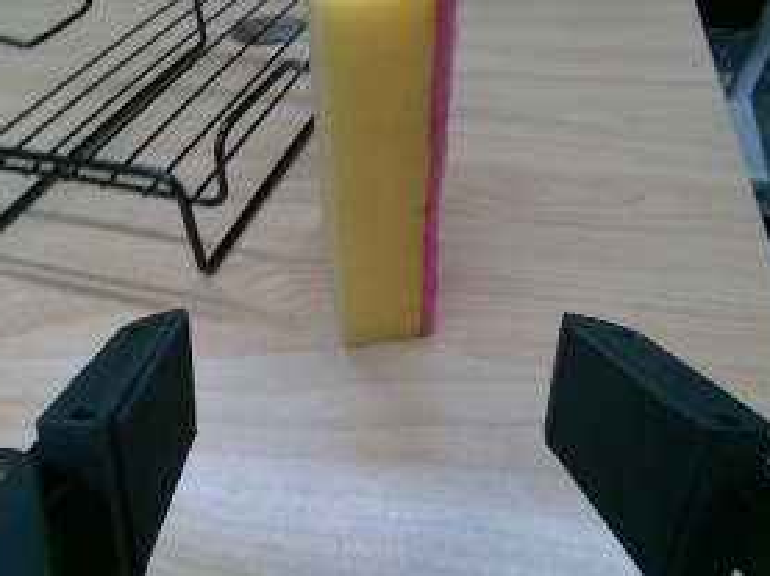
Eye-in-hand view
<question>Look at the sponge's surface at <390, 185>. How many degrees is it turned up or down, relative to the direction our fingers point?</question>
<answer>31 degrees down</answer>
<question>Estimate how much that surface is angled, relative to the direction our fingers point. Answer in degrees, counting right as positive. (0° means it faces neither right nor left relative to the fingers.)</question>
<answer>6</answer>
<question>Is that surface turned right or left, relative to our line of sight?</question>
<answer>right</answer>
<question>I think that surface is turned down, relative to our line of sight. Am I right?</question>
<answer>yes</answer>
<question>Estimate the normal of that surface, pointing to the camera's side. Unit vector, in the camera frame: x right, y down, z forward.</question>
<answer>[0.16, 0.70, -0.69]</answer>
